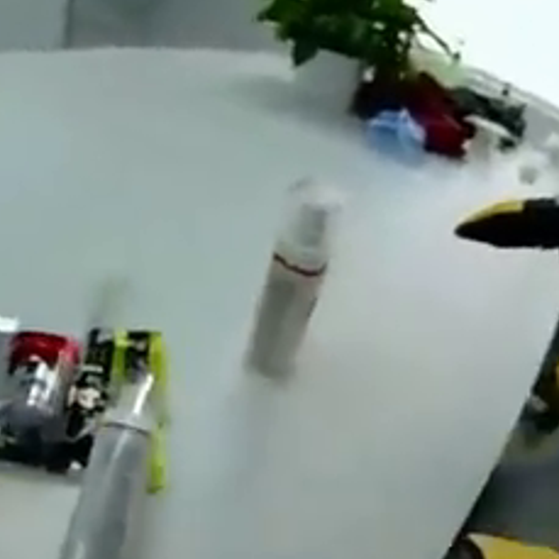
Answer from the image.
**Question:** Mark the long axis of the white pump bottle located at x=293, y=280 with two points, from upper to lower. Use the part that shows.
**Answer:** x=319, y=185 and x=265, y=375

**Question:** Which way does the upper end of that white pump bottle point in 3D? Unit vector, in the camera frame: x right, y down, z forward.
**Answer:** [0.23, -0.84, -0.49]

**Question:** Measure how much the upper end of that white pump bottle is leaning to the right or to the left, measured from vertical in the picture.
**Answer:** 16 degrees right.

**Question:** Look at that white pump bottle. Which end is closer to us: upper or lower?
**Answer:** Upper.

